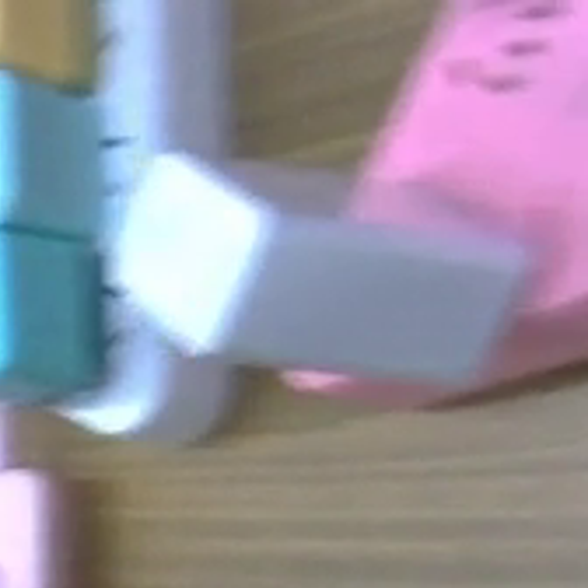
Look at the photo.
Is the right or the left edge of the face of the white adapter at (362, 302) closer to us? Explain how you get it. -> Normal (right, down, forward): [0.37, 0.45, -0.81]
Result: The left edge.
